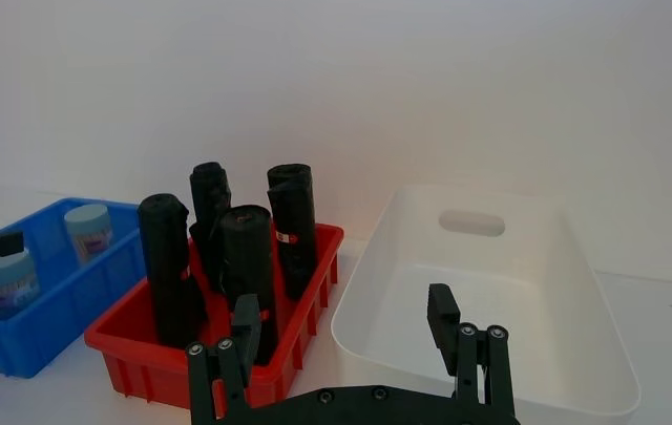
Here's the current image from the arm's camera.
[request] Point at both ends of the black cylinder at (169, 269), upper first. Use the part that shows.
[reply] (156, 194) and (183, 347)
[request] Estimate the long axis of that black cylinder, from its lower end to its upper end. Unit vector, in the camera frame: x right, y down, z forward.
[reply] x=0.02, y=-0.88, z=-0.47
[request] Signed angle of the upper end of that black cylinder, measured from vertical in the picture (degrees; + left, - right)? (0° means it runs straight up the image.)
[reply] 10
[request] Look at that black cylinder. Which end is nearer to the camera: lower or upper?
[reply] upper
